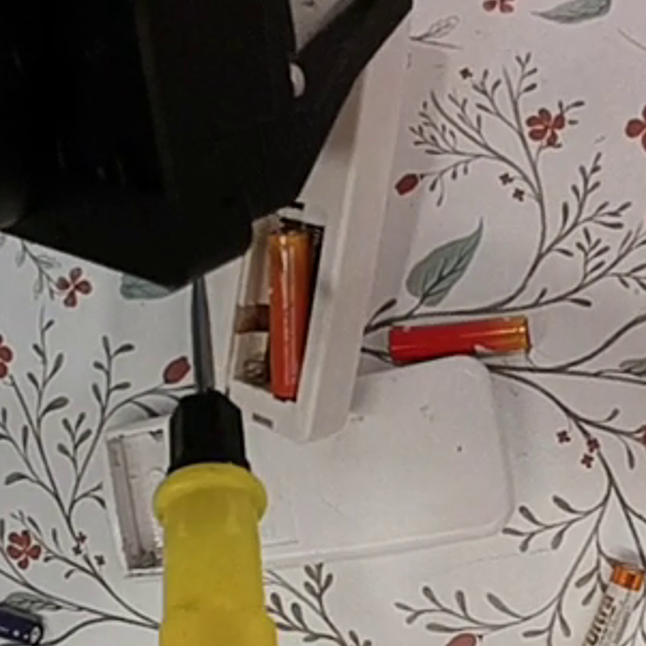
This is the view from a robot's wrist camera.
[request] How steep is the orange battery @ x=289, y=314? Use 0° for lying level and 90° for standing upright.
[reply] 20°
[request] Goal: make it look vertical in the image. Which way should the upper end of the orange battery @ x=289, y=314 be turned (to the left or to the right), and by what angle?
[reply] turn it 4° left
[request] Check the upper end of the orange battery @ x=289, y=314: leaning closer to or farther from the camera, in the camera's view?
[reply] closer
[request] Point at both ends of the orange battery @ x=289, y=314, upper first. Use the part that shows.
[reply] x=294, y=229 and x=283, y=399
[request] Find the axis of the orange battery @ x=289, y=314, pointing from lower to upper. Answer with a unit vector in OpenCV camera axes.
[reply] [0.08, -0.96, -0.26]
